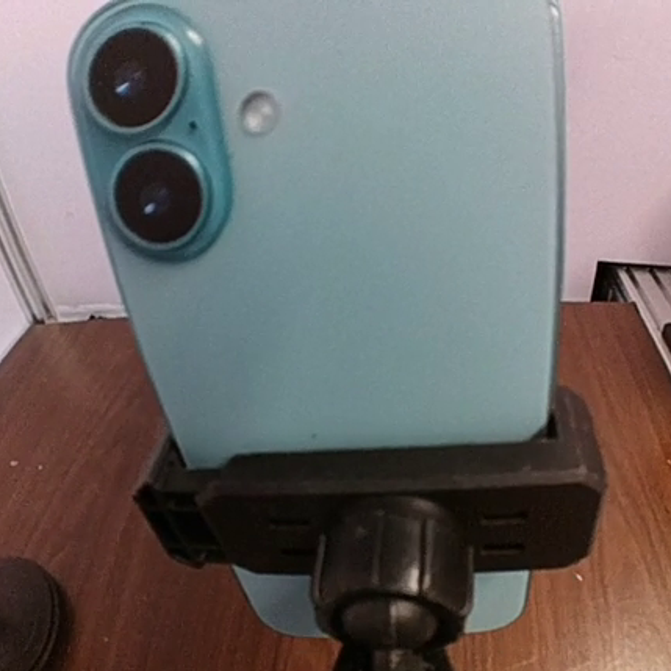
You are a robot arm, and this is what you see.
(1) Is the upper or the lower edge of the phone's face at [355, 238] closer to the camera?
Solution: Upper
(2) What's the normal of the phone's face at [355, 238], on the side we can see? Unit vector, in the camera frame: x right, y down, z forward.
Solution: (-0.10, 0.43, -0.89)
